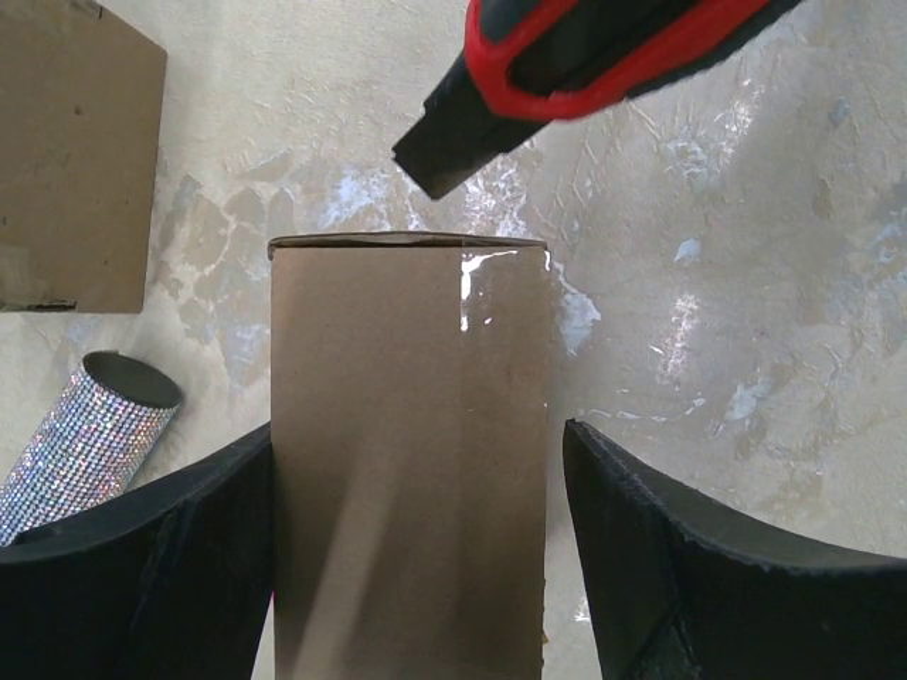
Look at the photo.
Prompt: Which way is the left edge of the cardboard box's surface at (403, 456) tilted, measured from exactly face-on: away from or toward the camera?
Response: Away from the camera

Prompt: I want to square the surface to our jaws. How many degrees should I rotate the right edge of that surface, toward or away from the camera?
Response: Turn it away from the camera by 7 deg

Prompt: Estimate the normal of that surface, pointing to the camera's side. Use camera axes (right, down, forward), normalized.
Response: [-0.12, 0.04, -0.99]

